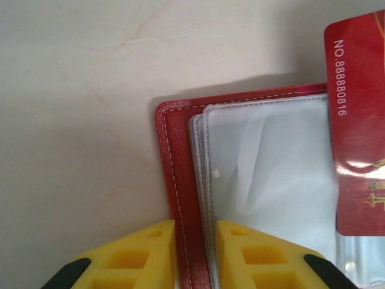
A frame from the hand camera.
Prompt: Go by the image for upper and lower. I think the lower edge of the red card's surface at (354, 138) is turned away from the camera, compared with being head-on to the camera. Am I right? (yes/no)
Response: Yes.

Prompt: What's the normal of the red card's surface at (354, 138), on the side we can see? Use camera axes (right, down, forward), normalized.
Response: (-0.37, 0.28, -0.88)

